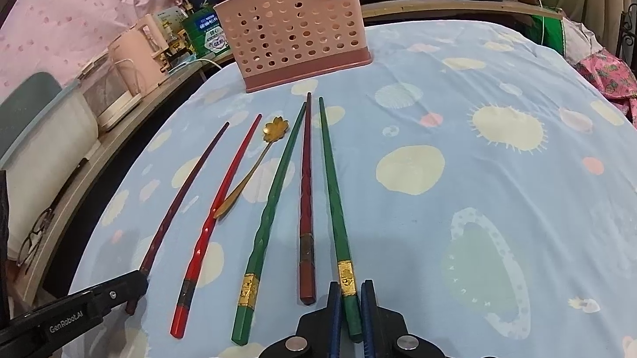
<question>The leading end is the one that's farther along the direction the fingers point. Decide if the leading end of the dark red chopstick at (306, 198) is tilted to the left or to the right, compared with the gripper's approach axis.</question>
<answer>Left</answer>
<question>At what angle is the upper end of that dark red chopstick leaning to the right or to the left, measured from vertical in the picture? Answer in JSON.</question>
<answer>{"direction": "none", "degrees": 0}</answer>
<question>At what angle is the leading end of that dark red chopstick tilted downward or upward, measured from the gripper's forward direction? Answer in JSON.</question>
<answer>{"direction": "up", "degrees": 36}</answer>
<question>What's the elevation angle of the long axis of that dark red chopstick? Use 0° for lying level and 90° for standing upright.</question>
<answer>1 degree</answer>
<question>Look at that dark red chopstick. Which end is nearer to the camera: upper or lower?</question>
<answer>Lower</answer>
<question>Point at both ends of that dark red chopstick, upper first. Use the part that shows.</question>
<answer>(308, 92) and (308, 304)</answer>
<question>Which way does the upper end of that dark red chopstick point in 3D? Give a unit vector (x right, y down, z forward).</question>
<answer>[-0.03, -0.66, 0.75]</answer>
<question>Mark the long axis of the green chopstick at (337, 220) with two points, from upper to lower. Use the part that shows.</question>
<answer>(320, 97) and (357, 342)</answer>
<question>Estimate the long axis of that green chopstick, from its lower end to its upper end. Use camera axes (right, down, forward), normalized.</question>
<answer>[-0.06, -0.64, 0.76]</answer>
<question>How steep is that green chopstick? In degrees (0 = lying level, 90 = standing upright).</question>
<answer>1 degree</answer>
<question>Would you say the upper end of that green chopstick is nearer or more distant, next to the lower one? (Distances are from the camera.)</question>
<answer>More distant</answer>
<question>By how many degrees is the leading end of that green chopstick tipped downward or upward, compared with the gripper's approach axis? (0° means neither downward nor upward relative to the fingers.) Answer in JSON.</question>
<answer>{"direction": "up", "degrees": 35}</answer>
